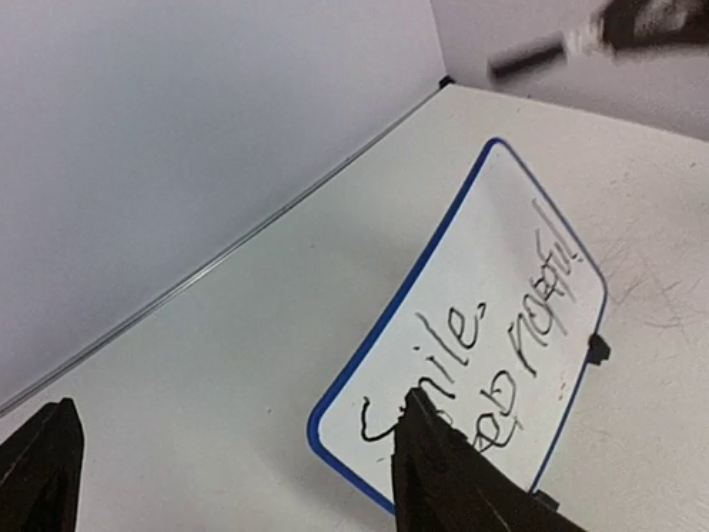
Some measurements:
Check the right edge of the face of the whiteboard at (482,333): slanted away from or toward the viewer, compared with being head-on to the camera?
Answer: away
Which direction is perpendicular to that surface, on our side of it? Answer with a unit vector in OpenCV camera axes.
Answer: (0.53, -0.18, -0.83)
